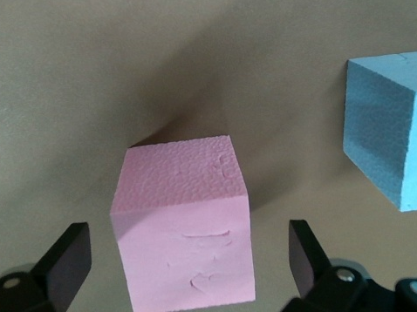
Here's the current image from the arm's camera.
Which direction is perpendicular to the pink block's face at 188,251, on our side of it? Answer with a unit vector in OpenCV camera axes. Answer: [0.07, 0.49, -0.87]
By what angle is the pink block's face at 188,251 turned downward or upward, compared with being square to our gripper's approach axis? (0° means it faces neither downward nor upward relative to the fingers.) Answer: 14° down.
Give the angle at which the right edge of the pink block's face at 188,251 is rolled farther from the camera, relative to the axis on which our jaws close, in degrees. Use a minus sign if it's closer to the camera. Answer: 4
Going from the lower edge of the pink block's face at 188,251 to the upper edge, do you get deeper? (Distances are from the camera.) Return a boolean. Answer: False
